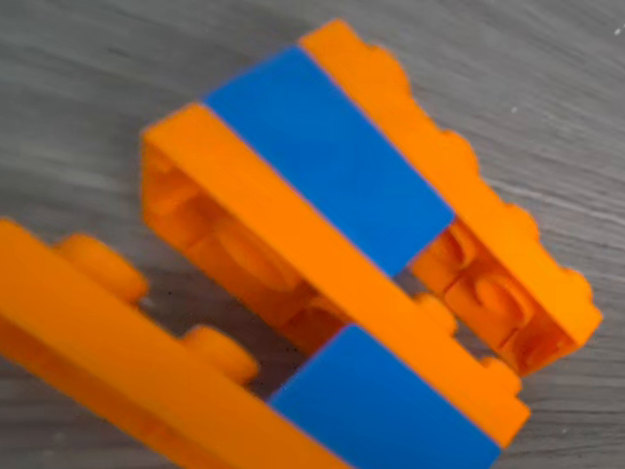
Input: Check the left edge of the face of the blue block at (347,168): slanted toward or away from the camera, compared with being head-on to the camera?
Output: Toward.
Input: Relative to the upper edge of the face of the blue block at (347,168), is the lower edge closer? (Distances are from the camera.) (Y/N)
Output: Y
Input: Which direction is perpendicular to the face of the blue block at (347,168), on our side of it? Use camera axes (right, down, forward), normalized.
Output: [0.20, -0.37, -0.91]
